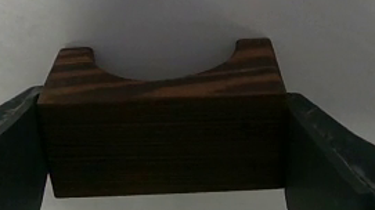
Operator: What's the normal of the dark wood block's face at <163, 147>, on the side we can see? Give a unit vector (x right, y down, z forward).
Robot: (0.01, 0.52, -0.85)
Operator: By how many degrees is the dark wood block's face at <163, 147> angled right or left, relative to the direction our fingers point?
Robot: 1 degree right.
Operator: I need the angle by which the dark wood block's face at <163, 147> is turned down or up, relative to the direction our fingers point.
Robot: 26 degrees up.
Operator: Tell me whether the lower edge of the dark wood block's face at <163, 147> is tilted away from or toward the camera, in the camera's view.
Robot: Away from the camera.
